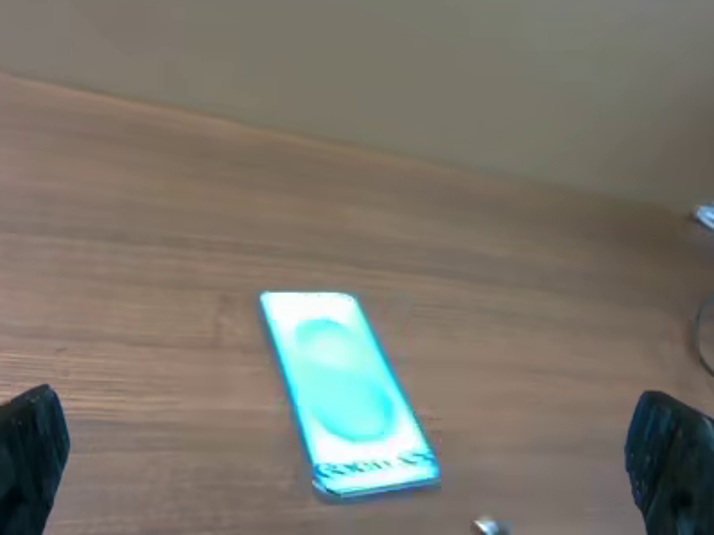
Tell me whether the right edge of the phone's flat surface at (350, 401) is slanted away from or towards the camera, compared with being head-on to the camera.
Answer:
away
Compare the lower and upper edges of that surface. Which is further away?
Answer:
upper
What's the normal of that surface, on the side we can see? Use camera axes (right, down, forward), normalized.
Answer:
[0.29, -0.78, -0.56]
